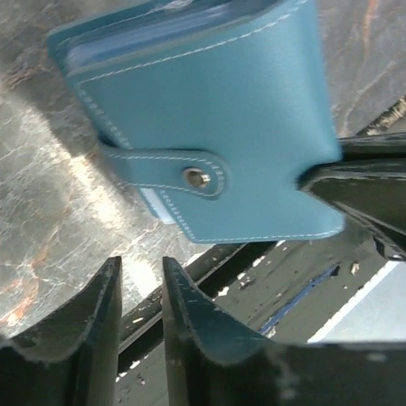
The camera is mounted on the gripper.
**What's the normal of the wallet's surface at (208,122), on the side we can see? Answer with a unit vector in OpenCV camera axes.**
x=-0.13, y=0.82, z=-0.56

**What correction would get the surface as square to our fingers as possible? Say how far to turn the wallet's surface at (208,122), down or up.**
turn it up by 9°

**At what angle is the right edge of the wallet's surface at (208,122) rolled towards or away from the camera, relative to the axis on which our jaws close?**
towards the camera by 12°

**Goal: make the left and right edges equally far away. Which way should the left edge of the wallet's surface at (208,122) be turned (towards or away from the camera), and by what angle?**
turn it towards the camera by 9°

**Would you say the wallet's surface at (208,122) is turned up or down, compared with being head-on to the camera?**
down

